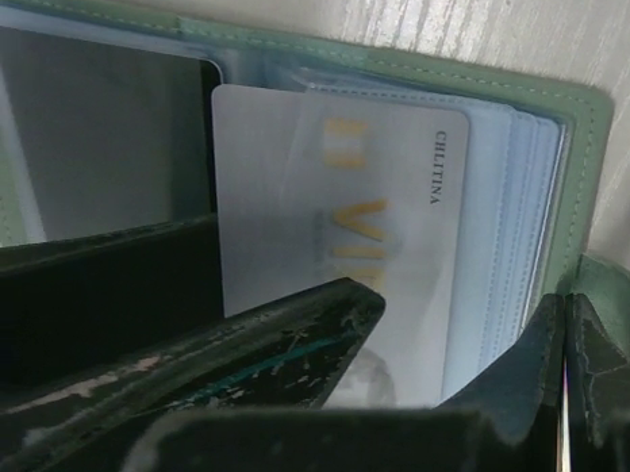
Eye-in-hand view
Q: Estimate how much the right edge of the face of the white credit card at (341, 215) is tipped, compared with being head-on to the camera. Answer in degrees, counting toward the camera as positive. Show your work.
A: Normal (right, down, forward): x=-0.21, y=0.34, z=-0.92
Result: 11
